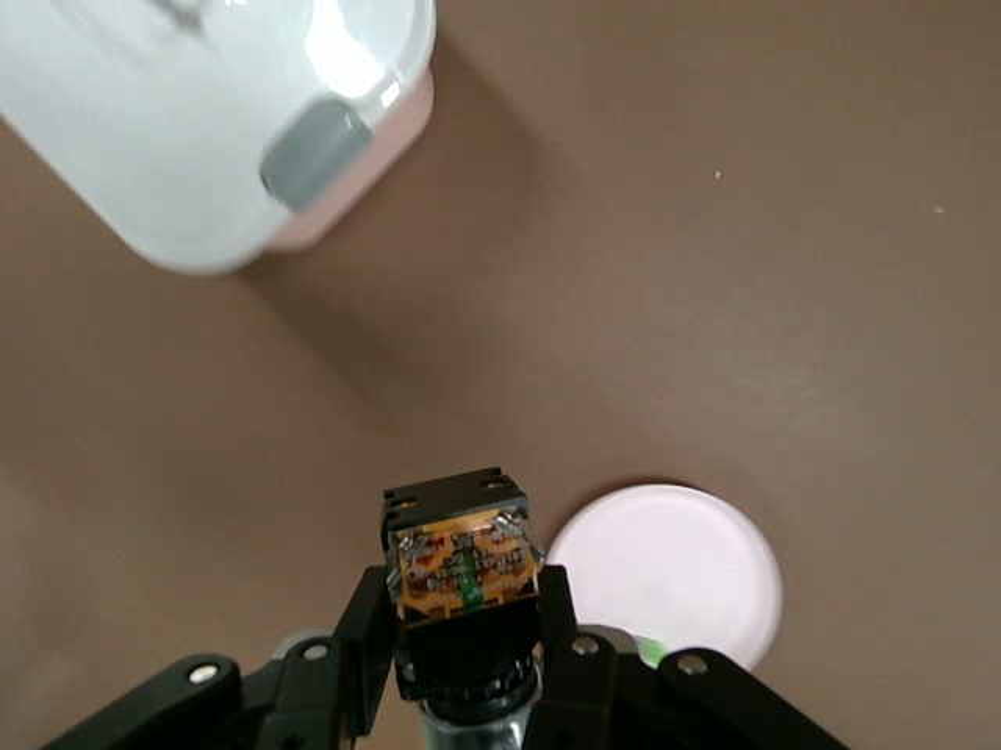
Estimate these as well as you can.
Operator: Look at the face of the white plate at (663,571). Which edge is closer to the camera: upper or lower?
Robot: The upper edge
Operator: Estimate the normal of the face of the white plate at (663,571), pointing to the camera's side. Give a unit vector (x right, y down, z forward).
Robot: x=-0.11, y=0.09, z=-0.99
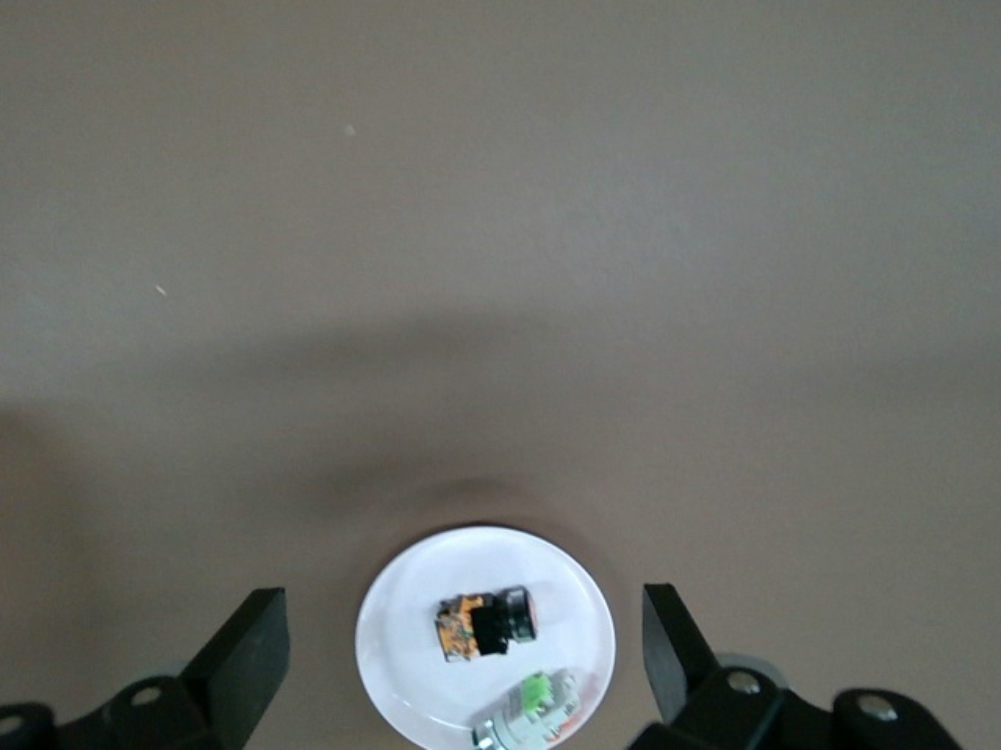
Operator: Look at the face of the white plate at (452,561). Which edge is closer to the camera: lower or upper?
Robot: The upper edge
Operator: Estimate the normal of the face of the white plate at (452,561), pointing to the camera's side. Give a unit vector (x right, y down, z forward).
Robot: x=-0.01, y=0.16, z=-0.99
